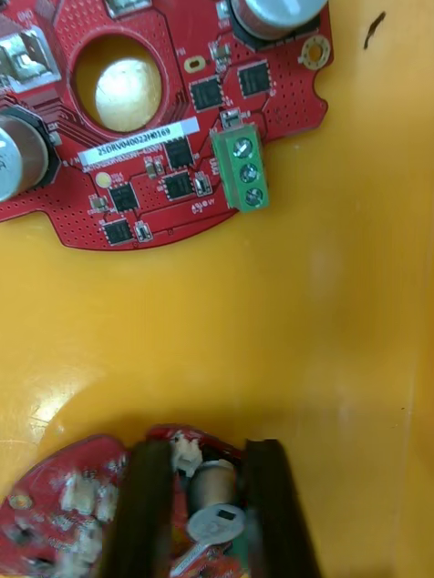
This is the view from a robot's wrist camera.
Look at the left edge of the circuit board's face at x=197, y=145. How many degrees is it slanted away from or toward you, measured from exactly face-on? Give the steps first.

Normal (right, down, forward): x=0.07, y=0.47, z=-0.88
Result: toward by 1°

